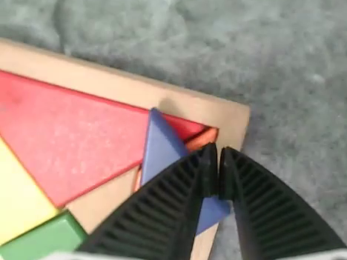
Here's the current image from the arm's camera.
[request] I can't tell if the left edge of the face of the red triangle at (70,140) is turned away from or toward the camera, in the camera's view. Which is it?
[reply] away
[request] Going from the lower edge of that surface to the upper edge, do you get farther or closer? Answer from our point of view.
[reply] closer
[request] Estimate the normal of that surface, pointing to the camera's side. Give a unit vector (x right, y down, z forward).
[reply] (-0.16, 0.31, -0.94)
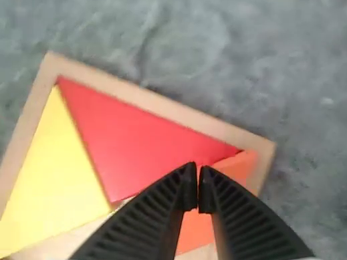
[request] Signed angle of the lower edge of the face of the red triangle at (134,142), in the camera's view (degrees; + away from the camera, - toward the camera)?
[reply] 3
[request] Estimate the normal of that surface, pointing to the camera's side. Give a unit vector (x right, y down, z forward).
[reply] (-0.14, 0.01, -0.99)
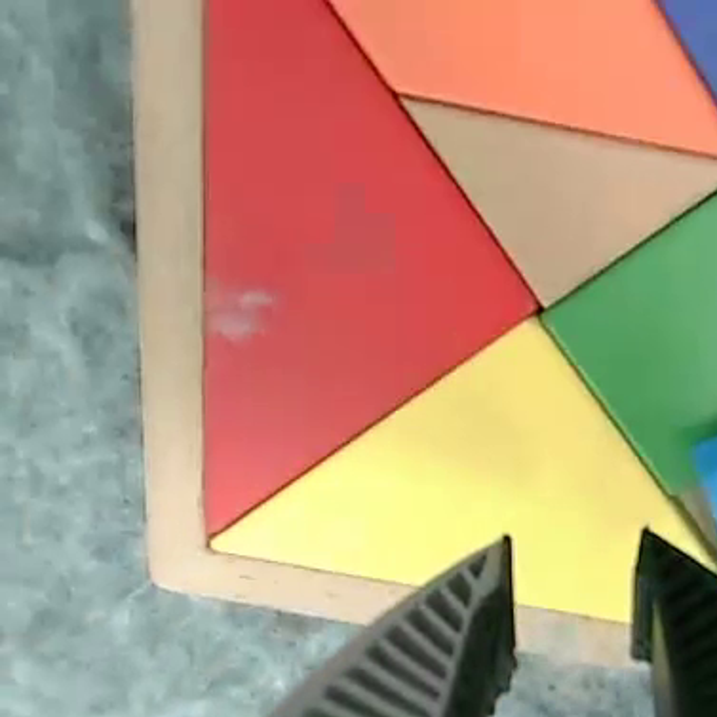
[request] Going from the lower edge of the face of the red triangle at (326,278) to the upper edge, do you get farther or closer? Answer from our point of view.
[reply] closer
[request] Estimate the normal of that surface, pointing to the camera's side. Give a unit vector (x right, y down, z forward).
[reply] (-0.28, 0.38, -0.88)
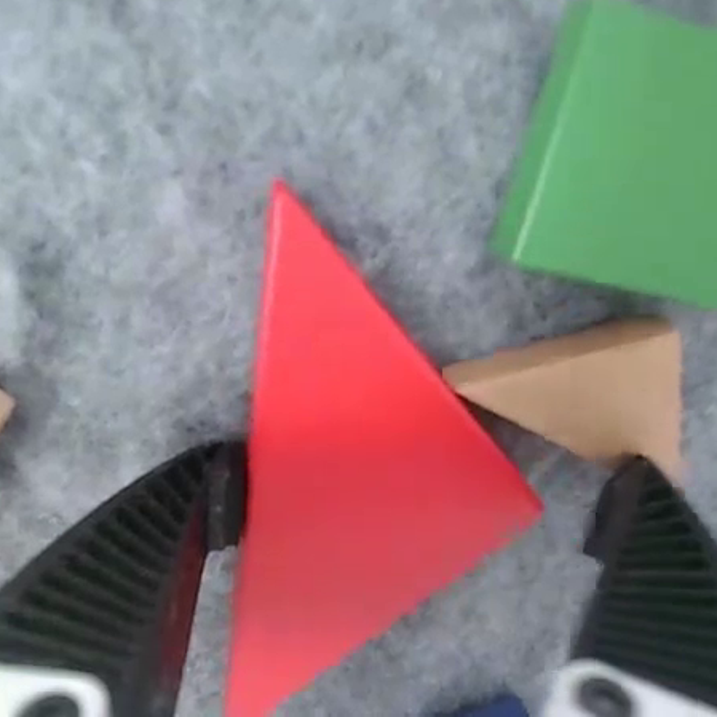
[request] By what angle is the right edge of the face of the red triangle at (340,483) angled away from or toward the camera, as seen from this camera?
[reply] 11 degrees away
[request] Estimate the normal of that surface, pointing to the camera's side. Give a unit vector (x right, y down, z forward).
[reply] (0.18, 0.40, -0.90)
